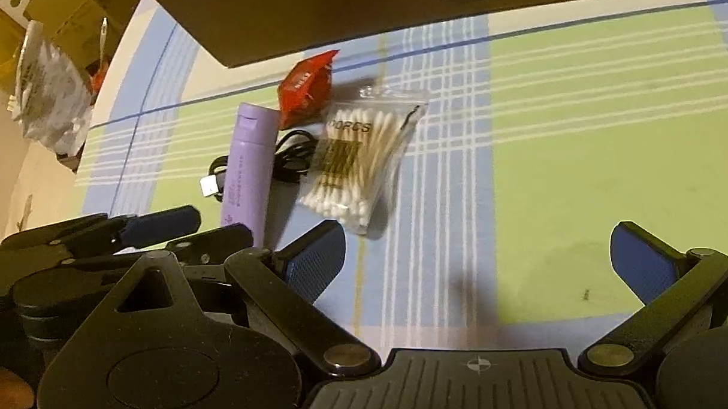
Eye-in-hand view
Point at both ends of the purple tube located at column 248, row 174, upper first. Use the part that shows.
column 260, row 105 and column 240, row 243
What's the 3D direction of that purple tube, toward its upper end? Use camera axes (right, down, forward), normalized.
x=0.16, y=-0.98, z=-0.15
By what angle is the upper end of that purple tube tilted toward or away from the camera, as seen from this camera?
8° toward the camera
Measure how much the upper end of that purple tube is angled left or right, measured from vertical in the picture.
8° right
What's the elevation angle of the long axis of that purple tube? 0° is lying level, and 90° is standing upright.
20°
